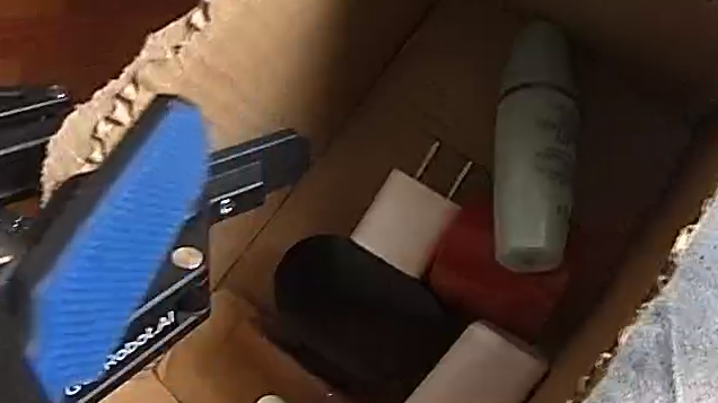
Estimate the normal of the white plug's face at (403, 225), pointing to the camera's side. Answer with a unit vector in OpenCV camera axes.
(-0.28, -0.20, -0.94)

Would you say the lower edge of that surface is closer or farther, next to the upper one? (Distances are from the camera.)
Closer

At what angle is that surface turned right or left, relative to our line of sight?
13° left

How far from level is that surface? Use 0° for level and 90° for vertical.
3°

